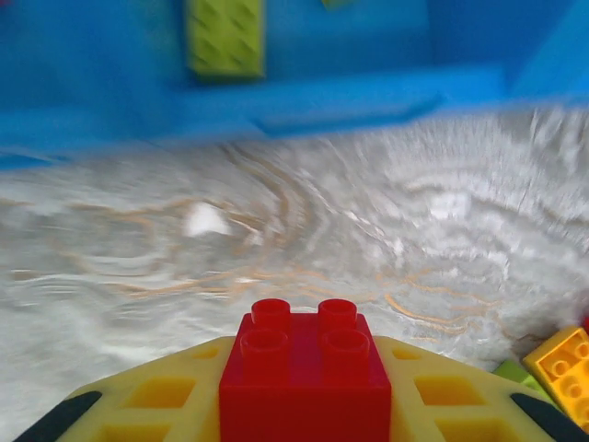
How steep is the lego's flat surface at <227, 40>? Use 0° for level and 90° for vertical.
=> 3°
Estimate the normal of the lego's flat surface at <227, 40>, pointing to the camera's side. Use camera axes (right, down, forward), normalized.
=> x=0.14, y=0.10, z=-0.98
